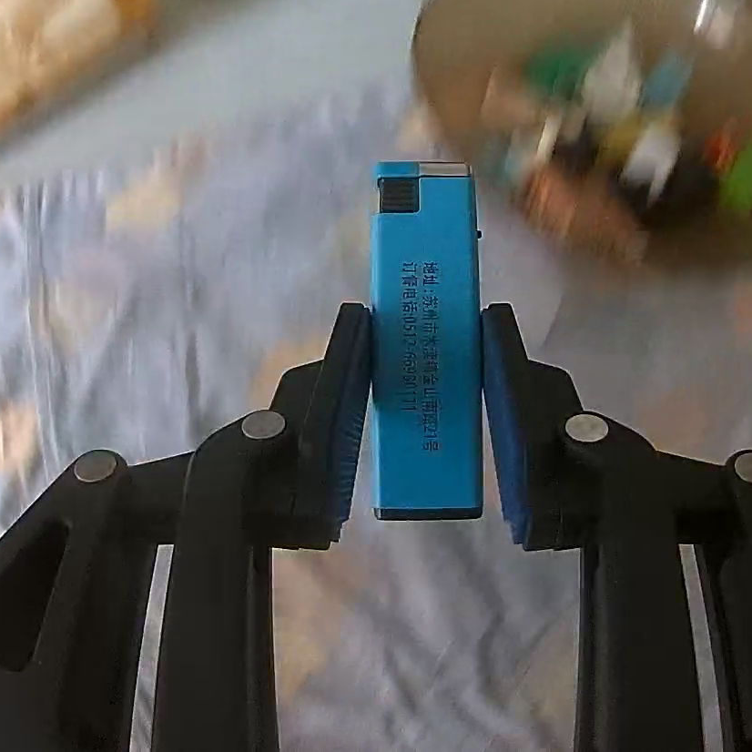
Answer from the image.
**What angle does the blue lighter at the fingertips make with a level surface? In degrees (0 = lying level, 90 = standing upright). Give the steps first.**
Ends: lower (x=433, y=520); upper (x=422, y=160)
Axis, upper to lower (right, down, forward): (0.01, 1.00, -0.09)
Up: (-0.02, -0.27, -0.96)
Result: 11 deg

